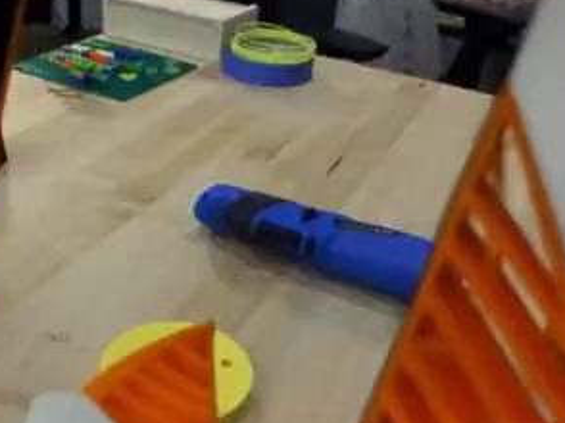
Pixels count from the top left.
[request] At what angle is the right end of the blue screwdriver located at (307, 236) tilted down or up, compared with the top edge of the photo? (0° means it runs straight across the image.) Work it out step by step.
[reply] Ends: right (422, 275); left (196, 199)
Result: down by 19°
